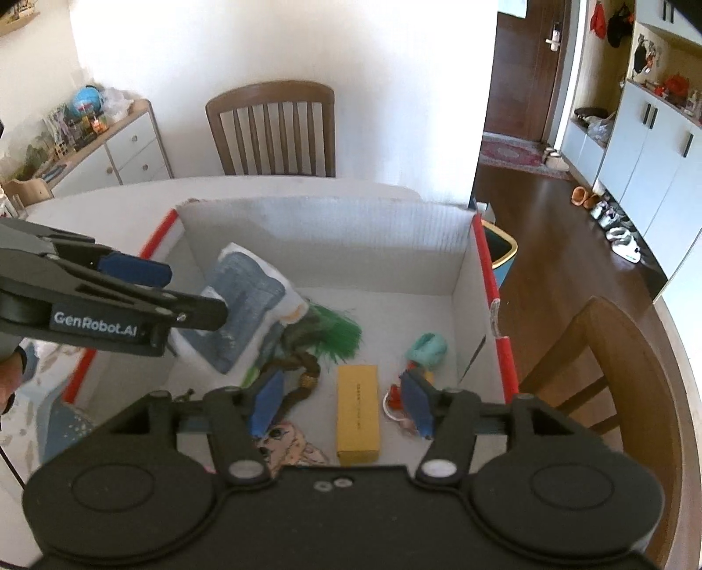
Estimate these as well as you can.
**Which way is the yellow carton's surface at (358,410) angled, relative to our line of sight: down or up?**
Up.

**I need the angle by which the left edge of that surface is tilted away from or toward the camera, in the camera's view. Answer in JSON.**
{"direction": "away", "degrees": 1}

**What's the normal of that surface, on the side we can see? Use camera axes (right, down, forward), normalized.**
x=-0.03, y=-0.67, z=-0.74

